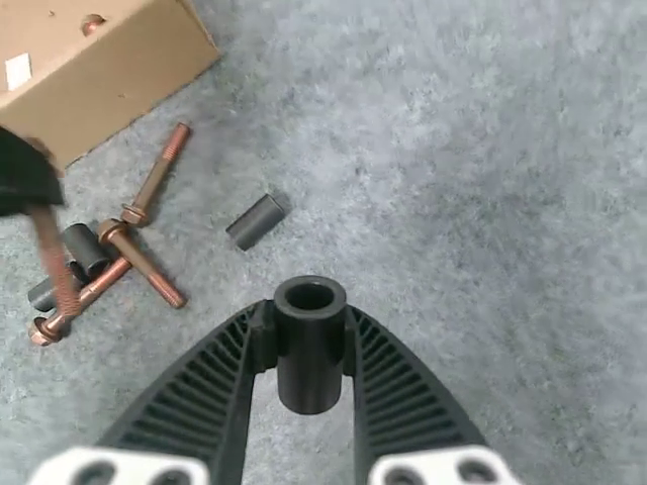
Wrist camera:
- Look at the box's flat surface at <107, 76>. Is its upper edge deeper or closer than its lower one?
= Closer
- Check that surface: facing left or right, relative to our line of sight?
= Right
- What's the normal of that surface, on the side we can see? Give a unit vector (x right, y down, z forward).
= (0.47, 0.83, -0.28)
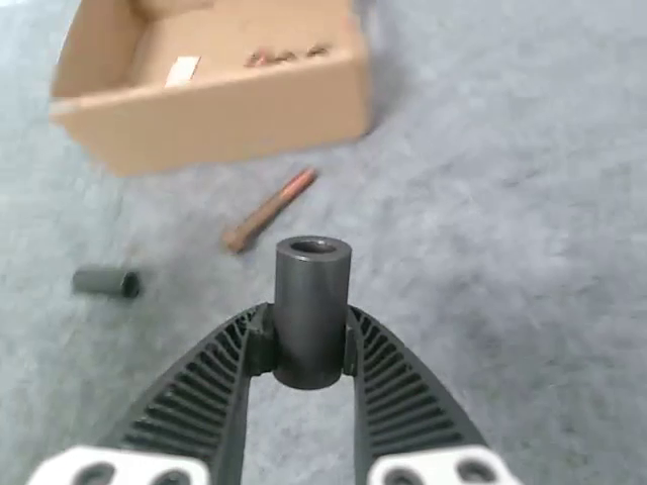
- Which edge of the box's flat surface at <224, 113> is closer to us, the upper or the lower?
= Upper
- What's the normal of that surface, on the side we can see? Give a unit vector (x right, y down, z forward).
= (0.07, 0.88, -0.48)
